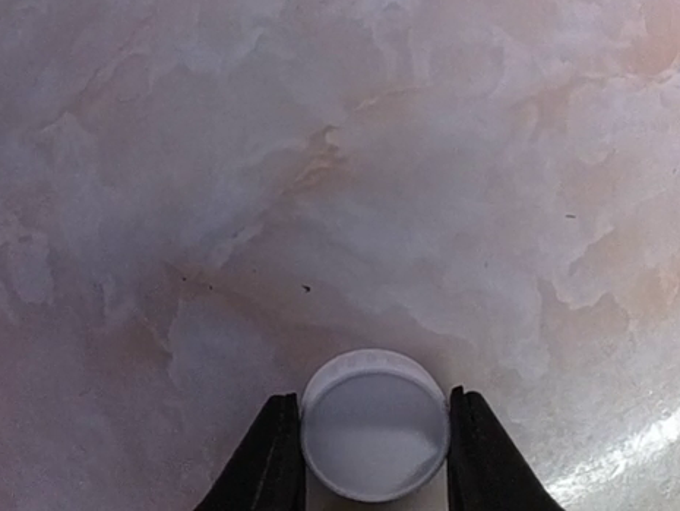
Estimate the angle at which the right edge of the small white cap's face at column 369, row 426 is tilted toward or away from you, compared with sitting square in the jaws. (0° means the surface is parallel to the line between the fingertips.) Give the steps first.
Normal (right, down, forward): [-0.04, 0.02, -1.00]
Line between the fingertips: [1.00, -0.02, -0.06]
Result: Away by 1°

